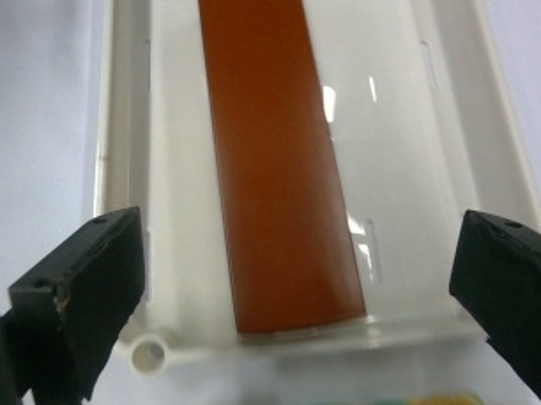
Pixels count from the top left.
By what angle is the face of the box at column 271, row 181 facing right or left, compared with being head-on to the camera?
6° right
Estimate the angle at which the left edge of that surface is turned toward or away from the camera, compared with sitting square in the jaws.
4° toward
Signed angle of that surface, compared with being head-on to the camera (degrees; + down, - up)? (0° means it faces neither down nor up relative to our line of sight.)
-20
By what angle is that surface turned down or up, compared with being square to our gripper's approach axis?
33° up
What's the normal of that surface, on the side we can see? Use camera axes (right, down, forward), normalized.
(0.10, -0.28, -0.95)
